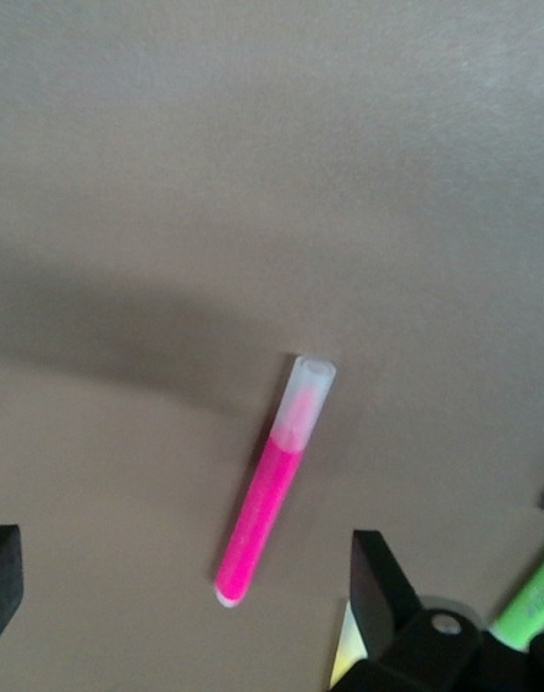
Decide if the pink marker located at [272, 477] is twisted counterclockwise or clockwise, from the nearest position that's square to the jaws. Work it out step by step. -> Ends: lower [222, 604]; upper [319, 358]
Axis, upper to lower (right, down, forward): [-0.29, 0.87, 0.40]
Fingers: [-0.09, -0.08, 0.99]
Result: CW.
